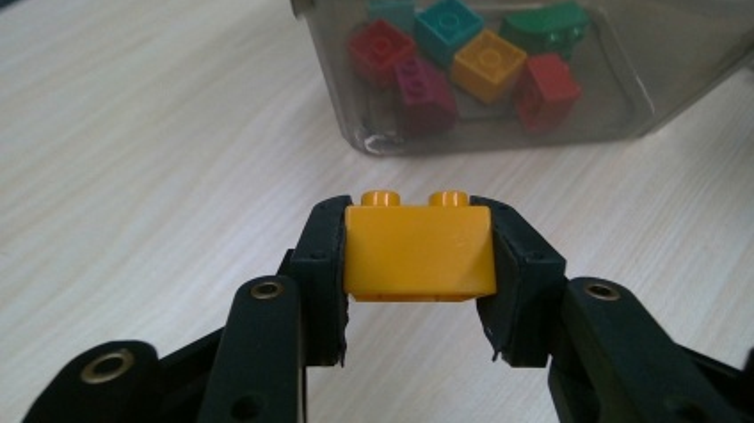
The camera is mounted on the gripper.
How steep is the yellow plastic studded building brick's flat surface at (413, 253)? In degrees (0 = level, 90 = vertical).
9°
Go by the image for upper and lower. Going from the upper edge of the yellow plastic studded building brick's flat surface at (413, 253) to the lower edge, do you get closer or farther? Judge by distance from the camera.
Closer
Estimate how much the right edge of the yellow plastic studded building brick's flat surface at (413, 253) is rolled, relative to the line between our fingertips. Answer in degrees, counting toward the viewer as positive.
3
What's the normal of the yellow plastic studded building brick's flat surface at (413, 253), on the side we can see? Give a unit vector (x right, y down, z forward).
(-0.05, -0.28, -0.96)
